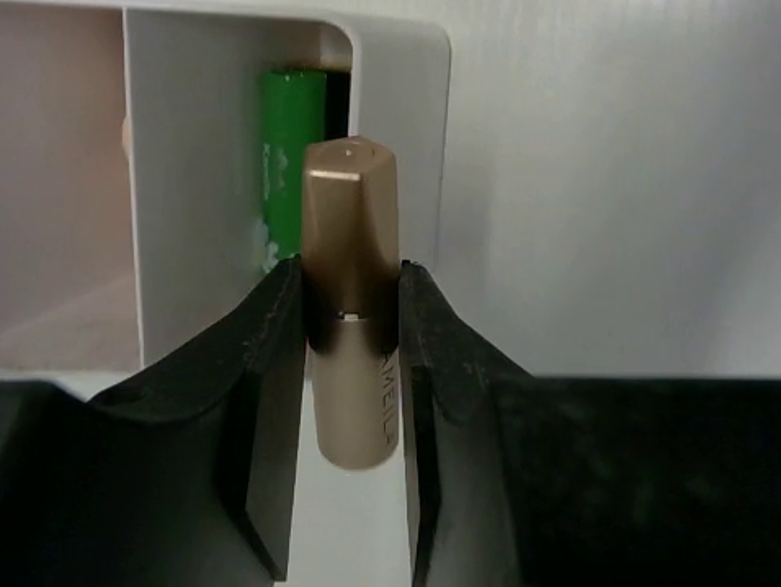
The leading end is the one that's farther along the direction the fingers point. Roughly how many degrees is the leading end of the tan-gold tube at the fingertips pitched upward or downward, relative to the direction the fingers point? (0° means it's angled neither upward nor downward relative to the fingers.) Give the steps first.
Ends: upper (346, 138); lower (358, 468)
Axis, lower to upper (right, down, forward): x=-0.01, y=-0.85, z=-0.53
Fingers: x=-0.01, y=-0.85, z=0.52
Result: upward by 63 degrees

